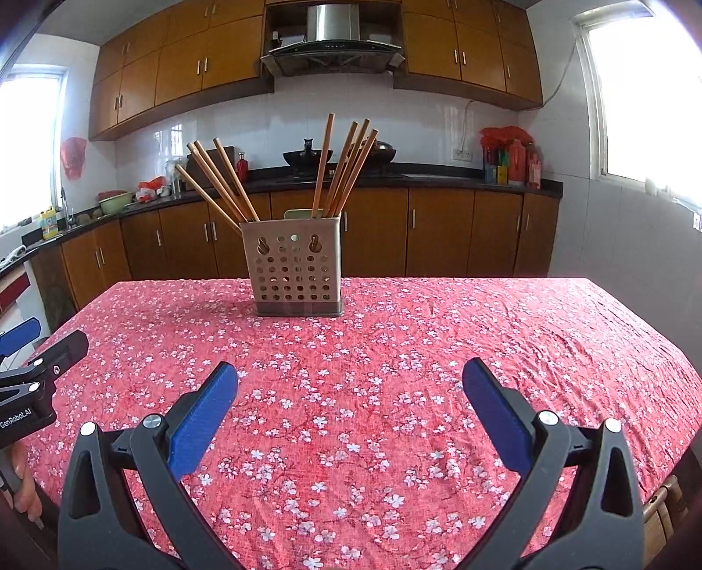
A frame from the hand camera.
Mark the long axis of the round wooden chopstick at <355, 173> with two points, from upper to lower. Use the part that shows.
<375, 129> and <335, 217>

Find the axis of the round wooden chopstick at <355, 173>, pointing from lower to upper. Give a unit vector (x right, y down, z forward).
[0.38, -0.69, -0.62]

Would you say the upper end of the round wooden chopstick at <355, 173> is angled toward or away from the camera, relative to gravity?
toward

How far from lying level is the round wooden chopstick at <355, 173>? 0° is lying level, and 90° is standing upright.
61°

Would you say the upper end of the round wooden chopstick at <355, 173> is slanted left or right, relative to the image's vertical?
right

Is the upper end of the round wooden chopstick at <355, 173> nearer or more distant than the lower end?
nearer

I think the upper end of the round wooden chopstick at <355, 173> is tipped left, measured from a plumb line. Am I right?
nope

